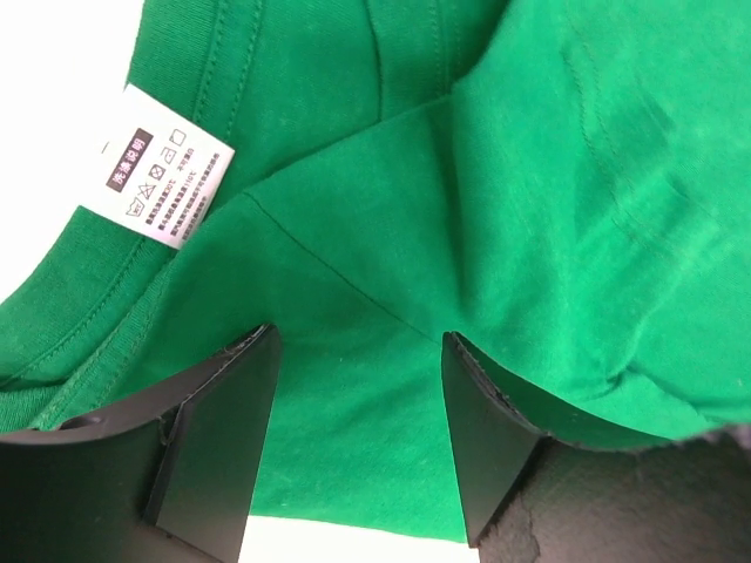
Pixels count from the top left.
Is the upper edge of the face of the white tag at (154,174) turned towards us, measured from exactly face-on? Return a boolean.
true
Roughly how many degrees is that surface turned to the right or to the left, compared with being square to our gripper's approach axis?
right by 23 deg
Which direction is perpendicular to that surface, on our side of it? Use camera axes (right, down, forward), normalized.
x=0.35, y=0.38, z=-0.86
